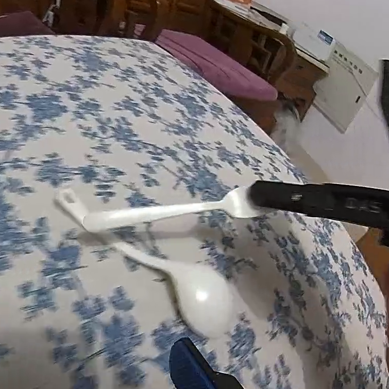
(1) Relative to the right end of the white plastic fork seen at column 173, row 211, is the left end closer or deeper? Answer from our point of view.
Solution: closer
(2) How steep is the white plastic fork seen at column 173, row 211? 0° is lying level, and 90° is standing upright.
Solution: 16 degrees
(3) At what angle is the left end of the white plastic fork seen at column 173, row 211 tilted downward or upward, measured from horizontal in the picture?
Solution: 8 degrees down
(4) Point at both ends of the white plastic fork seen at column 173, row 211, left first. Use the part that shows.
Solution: column 78, row 225 and column 267, row 199
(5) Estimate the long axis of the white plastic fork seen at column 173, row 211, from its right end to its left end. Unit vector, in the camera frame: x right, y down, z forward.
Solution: (-0.92, 0.13, -0.36)
